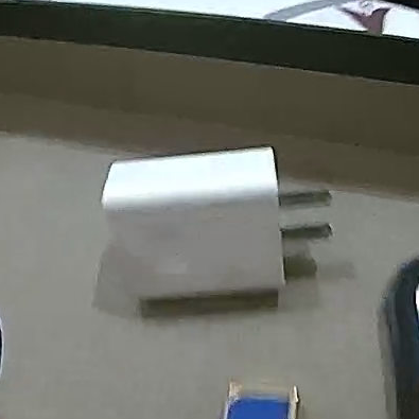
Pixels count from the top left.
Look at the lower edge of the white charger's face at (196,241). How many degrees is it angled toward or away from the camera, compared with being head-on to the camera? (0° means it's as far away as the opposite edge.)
Away by 34 degrees
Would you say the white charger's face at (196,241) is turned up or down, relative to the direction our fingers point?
Down
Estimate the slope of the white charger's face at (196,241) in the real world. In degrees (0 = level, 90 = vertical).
61 degrees
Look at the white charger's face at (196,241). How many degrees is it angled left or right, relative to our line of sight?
Left by 6 degrees
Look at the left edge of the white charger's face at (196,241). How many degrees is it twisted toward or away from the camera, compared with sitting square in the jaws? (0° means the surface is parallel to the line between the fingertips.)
Away by 3 degrees
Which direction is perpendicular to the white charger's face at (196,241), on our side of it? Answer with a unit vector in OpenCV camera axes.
x=-0.06, y=0.52, z=-0.85
